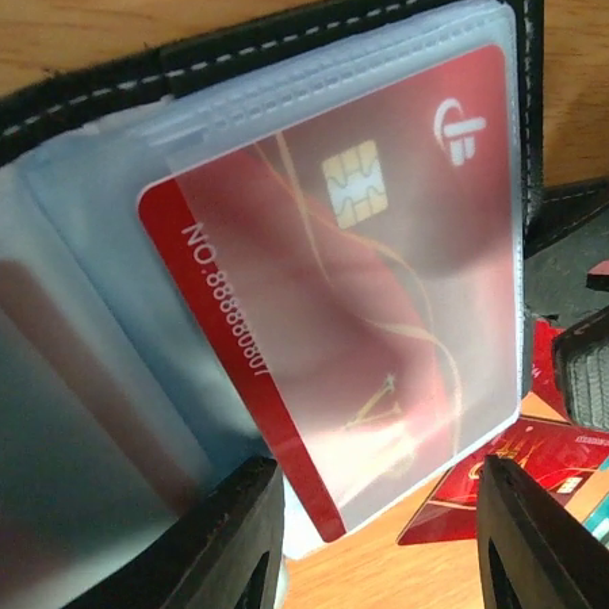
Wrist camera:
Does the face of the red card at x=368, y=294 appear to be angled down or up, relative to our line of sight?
Down

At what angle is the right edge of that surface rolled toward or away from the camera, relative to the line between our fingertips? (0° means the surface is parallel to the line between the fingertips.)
31° away

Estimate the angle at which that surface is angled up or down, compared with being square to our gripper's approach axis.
8° down

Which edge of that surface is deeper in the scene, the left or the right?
Right

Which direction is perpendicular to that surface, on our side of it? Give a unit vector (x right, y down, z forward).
x=0.40, y=0.49, z=-0.78

